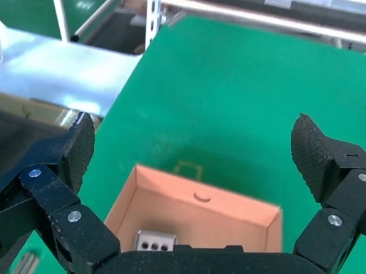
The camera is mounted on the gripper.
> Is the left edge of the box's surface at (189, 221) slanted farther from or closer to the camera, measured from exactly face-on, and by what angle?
Closer to the camera by 5 deg.
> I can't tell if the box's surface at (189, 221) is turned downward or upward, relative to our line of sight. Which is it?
Upward.
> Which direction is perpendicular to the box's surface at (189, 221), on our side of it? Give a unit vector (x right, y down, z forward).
(0.07, -0.63, -0.78)
